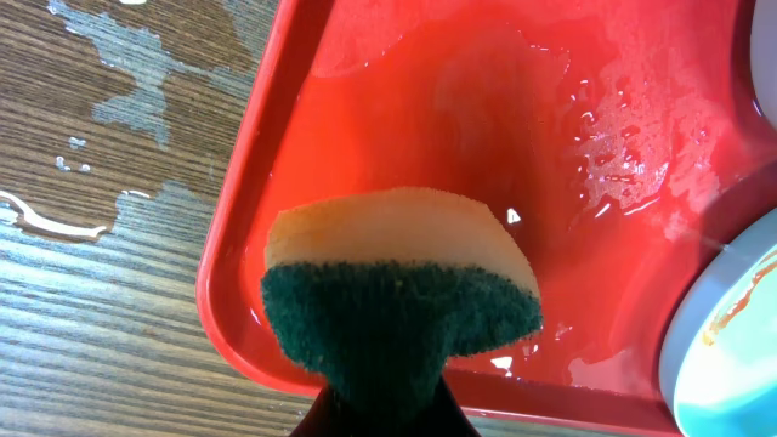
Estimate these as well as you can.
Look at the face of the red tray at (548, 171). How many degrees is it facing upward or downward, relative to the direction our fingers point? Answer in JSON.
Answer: {"direction": "up", "degrees": 3}
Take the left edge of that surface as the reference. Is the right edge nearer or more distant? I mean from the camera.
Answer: more distant
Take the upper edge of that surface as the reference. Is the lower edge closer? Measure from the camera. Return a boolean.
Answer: false
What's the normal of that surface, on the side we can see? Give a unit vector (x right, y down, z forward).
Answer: (0.23, 0.39, -0.89)
